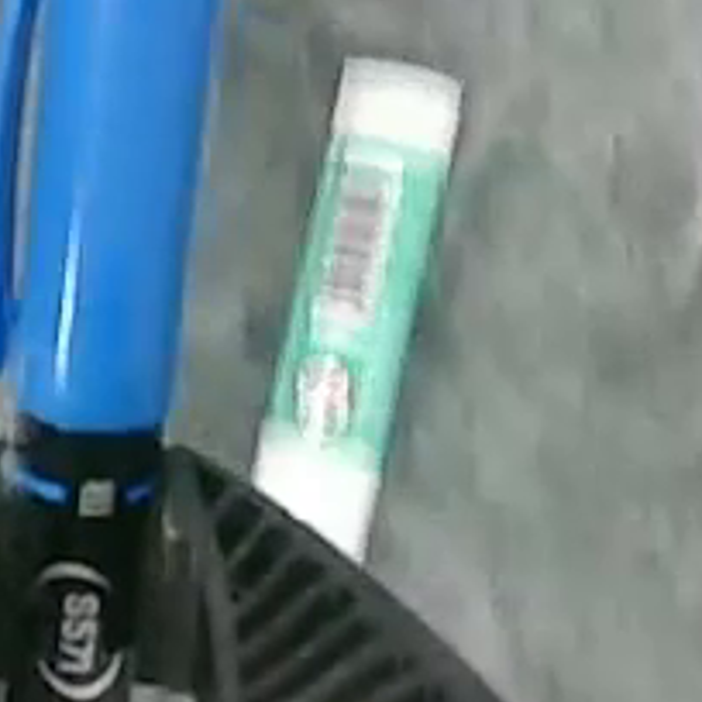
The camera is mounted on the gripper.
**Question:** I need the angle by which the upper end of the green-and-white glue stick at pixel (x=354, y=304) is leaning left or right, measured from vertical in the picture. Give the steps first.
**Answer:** Ends: upper (x=408, y=65); lower (x=299, y=546)
Result: right by 13 deg

